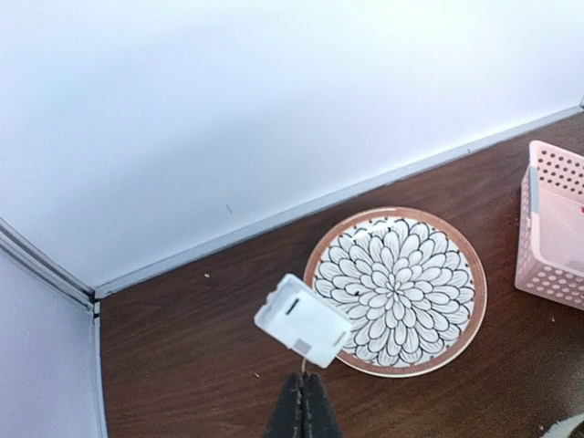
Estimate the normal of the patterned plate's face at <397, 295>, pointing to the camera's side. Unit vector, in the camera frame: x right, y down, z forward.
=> [-0.21, -0.60, -0.77]
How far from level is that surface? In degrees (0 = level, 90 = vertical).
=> 0 deg
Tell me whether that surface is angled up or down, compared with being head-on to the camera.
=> up
